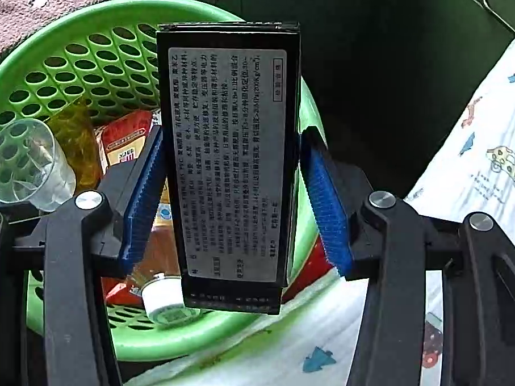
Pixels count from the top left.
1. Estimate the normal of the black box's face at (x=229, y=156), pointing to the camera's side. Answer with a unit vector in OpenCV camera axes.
(-0.08, 0.28, -0.96)
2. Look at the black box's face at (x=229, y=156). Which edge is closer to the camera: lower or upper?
Upper
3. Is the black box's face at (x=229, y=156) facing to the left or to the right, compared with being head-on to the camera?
Left
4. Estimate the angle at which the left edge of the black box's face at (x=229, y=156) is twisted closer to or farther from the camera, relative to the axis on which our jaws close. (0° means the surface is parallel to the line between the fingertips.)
9 deg farther
